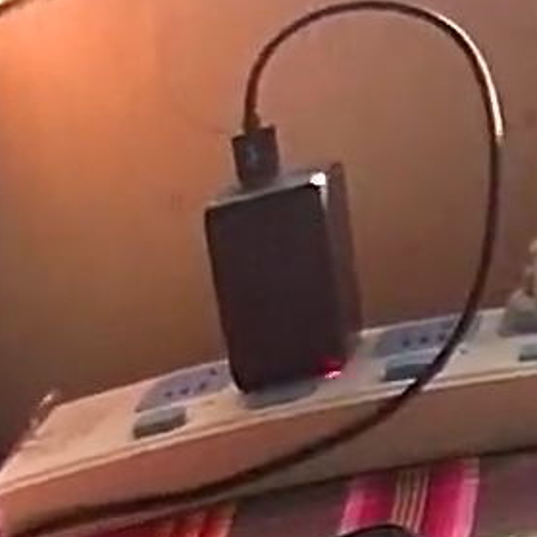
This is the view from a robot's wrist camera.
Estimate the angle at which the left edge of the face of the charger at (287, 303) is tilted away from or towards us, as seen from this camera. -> away from us by 5 degrees
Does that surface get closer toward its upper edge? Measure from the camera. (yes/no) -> yes
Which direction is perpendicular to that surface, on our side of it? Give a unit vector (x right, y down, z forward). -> (-0.11, 0.26, -0.96)
